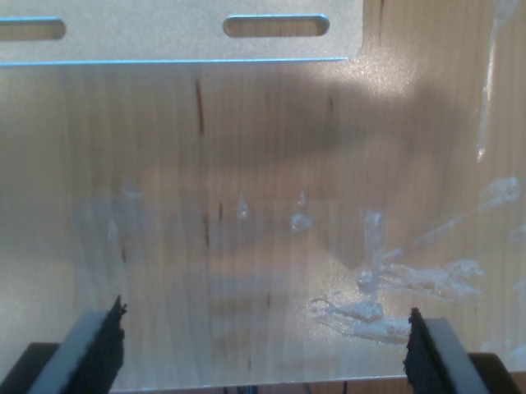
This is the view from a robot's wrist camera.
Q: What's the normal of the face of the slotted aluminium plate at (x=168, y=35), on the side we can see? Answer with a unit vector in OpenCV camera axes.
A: [0.07, 0.23, -0.97]
